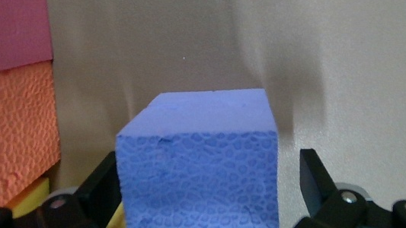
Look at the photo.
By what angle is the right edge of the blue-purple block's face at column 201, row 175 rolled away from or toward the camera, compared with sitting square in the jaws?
1° toward
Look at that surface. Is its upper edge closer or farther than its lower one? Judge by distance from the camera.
closer
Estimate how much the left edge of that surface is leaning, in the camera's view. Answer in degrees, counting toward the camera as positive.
-7
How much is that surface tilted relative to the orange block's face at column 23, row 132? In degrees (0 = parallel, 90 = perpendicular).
88°
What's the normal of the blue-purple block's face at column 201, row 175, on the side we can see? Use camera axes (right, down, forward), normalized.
[-0.11, 0.30, -0.95]
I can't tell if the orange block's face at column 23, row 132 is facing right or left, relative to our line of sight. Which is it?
right
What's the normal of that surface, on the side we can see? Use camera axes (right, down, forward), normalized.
[0.99, -0.02, -0.16]
